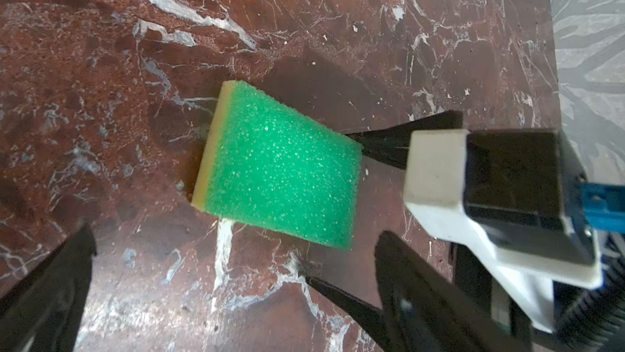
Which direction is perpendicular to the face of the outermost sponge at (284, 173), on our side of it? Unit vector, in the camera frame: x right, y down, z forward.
[0.71, 0.12, -0.70]
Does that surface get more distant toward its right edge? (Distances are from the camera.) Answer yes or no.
Yes.
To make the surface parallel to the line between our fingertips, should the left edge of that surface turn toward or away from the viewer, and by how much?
Turn it 30 degrees away from the viewer.
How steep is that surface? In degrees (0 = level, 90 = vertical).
3 degrees.
